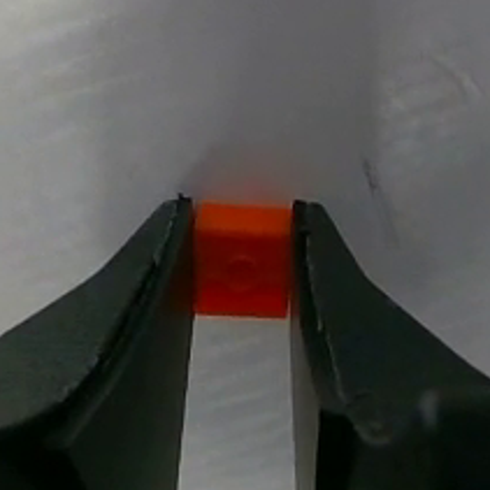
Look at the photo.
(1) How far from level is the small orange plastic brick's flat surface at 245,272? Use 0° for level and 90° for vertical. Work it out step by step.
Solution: Normal (right, down, forward): x=0.04, y=0.46, z=-0.88
Up: x=-0.02, y=0.46, z=-0.89
Result: 4°
